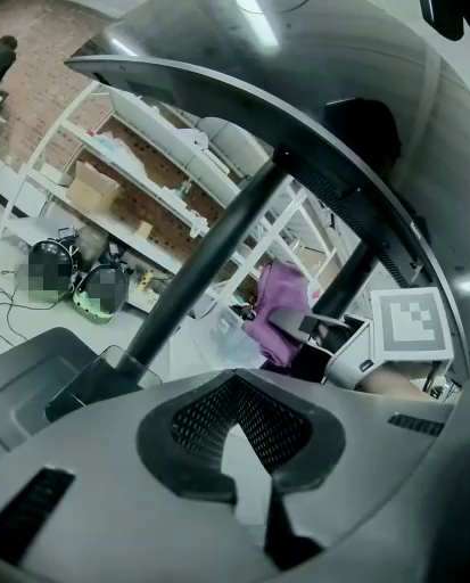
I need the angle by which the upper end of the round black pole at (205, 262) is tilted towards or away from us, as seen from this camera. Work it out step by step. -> Ends: upper (280, 168); lower (137, 361)
Axis, lower to upper (right, down, forward): (0.61, -0.79, -0.09)
Result: towards us by 5 deg
